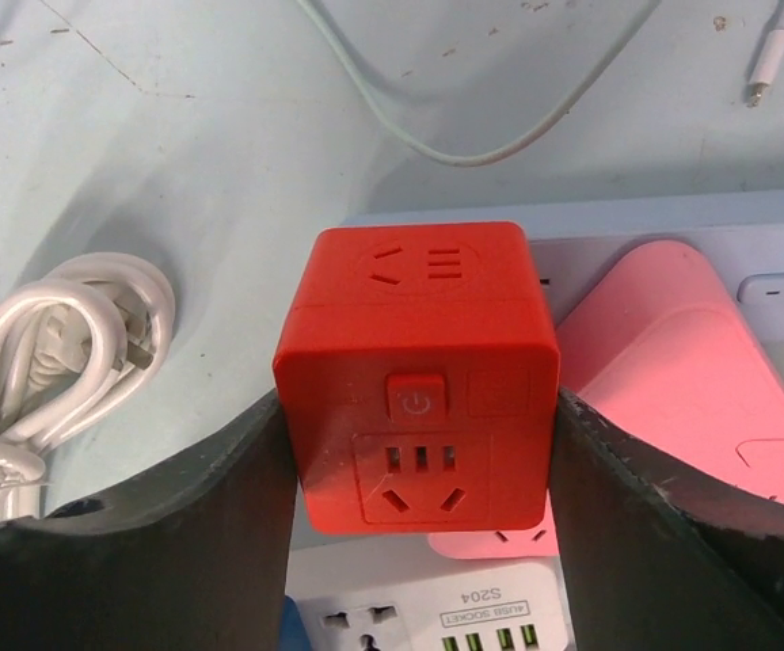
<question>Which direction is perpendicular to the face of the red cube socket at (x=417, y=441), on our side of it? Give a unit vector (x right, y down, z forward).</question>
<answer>(-0.05, 0.49, -0.87)</answer>
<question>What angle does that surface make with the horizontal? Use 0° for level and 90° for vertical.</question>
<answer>11°</answer>
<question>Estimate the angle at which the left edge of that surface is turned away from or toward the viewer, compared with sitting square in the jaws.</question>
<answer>0°</answer>
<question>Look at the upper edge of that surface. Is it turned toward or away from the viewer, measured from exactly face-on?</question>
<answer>toward</answer>
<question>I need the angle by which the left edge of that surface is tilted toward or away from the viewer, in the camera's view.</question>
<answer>1° away</answer>
